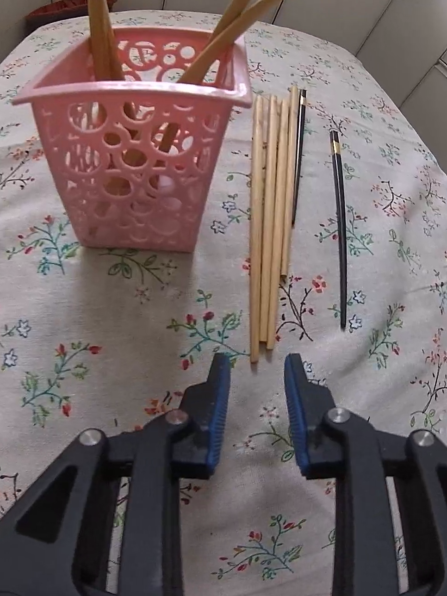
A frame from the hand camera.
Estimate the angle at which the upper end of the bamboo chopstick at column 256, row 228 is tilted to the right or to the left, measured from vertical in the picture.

right by 1 deg

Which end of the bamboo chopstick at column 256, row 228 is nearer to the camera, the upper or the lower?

lower

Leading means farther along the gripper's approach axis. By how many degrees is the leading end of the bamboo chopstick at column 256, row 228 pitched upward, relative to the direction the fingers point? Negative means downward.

52

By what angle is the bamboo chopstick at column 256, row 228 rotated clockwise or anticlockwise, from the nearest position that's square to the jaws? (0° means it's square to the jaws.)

clockwise by 1 deg

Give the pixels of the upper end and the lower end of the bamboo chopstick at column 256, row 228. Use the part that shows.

column 258, row 95 and column 253, row 363

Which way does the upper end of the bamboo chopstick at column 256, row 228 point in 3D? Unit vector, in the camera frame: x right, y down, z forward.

(0.06, -0.93, 0.36)

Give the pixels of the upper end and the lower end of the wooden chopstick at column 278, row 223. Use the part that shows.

column 285, row 98 and column 270, row 350

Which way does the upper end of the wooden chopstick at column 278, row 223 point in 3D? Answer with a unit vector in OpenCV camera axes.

(0.13, -0.92, 0.36)

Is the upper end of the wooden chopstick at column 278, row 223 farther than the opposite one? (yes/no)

yes

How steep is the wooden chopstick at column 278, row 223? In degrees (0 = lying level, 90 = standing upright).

0 deg

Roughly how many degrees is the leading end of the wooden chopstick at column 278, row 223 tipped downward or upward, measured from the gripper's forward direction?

up by 52 deg

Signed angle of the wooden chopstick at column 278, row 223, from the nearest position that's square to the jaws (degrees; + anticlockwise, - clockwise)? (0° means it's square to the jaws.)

-7

